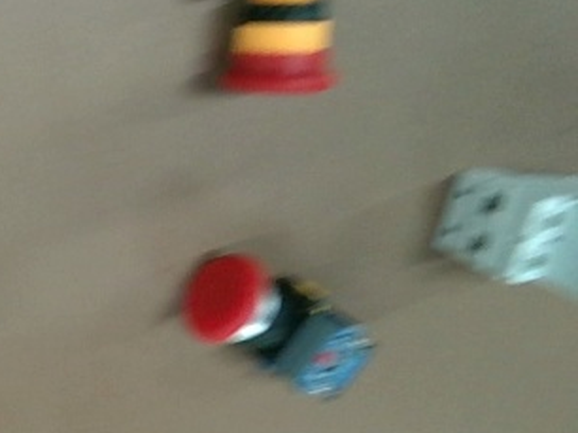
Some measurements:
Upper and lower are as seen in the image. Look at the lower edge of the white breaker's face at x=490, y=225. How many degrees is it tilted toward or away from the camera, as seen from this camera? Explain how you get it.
Normal (right, down, forward): [-0.83, -0.04, -0.55]
Result: 3 deg toward

